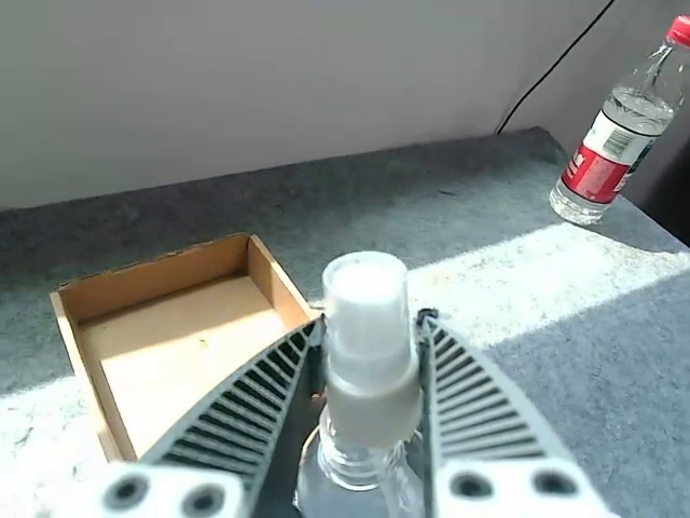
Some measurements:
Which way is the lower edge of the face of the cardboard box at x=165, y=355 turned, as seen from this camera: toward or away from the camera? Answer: Toward.
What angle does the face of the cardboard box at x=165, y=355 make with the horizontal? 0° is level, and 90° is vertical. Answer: 1°.
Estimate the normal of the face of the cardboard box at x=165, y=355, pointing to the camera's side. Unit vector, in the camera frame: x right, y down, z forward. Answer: [0.19, -0.69, -0.70]
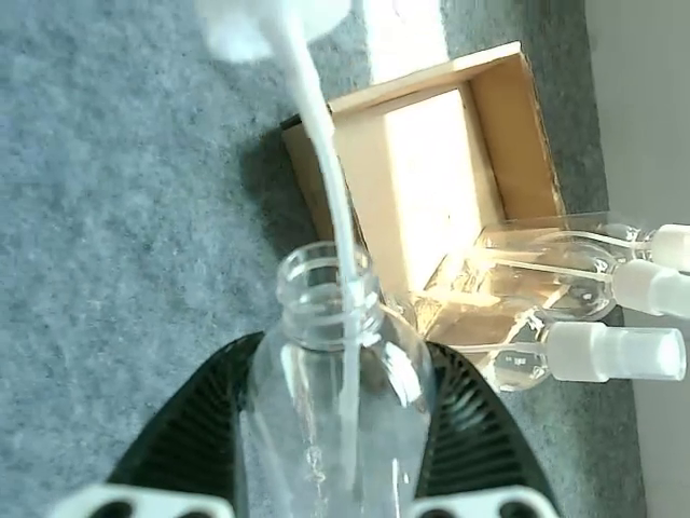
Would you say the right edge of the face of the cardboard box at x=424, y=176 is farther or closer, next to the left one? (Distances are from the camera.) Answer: Farther.
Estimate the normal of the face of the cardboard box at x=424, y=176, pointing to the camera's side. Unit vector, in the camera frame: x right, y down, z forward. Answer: [0.59, 0.00, -0.81]
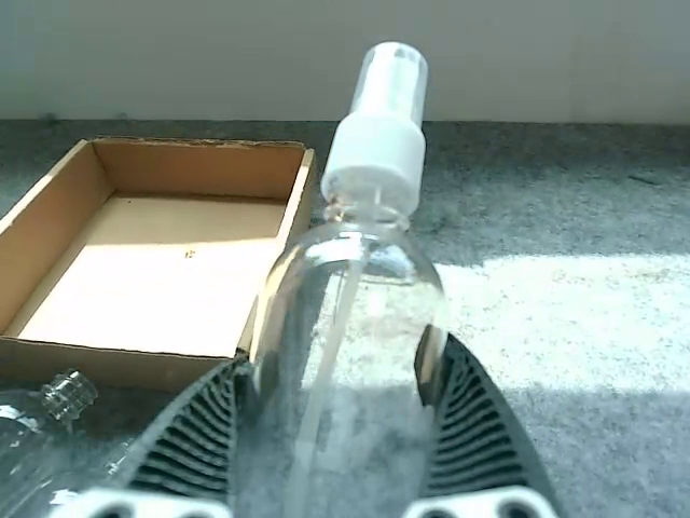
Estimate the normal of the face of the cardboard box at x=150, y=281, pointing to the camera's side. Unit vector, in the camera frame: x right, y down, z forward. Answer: [0.01, -0.75, -0.67]
